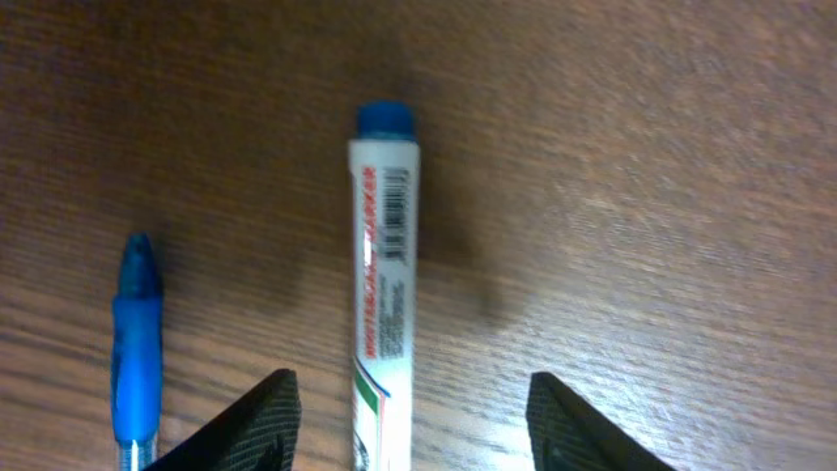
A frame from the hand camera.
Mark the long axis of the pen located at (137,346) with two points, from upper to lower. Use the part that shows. (138,233) and (136,470)
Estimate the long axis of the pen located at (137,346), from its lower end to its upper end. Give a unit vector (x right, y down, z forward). (0.09, -0.99, -0.12)
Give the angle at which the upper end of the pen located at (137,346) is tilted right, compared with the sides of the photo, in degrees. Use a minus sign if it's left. 1
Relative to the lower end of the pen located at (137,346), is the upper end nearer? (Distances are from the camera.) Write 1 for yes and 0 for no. 1
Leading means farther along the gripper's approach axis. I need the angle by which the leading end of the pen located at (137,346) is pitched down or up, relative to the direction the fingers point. up by 72°
